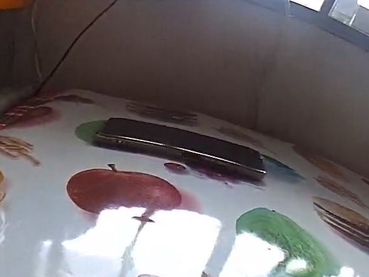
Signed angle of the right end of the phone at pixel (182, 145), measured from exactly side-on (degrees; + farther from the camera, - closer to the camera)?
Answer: 1
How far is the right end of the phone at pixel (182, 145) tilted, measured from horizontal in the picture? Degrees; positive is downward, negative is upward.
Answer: 14
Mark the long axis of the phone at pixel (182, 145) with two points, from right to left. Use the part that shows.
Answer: (266, 169) and (96, 128)
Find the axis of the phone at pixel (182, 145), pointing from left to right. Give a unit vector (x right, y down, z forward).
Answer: x=0.96, y=0.26, z=0.01
